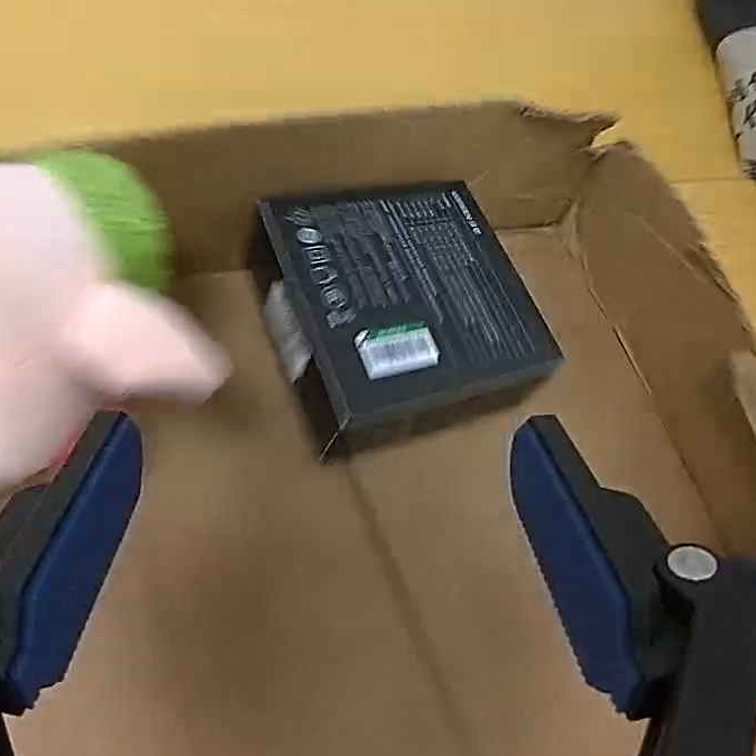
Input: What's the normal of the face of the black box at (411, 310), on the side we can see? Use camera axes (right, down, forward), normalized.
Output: x=0.30, y=-0.45, z=-0.84
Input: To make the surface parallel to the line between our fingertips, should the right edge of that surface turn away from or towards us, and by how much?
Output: Turn it 13 degrees towards us
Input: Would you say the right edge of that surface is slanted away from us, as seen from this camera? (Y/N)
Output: Y
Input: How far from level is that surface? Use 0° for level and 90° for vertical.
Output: 0 degrees
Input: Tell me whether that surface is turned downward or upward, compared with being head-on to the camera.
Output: Upward
